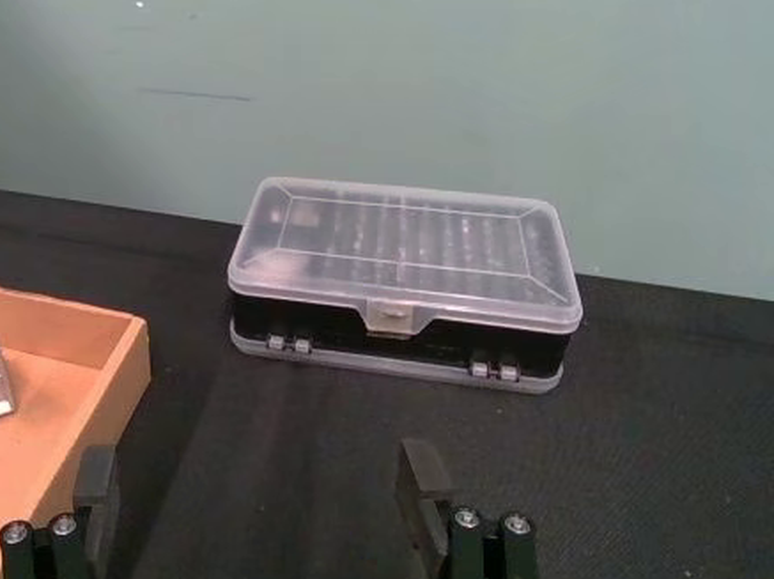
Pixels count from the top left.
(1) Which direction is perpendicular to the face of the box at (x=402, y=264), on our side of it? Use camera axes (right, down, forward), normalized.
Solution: x=0.09, y=-0.74, z=-0.67
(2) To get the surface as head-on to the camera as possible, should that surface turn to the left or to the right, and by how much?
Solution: Turn it 9° to the left.
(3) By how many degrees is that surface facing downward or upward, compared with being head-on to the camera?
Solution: 50° upward.
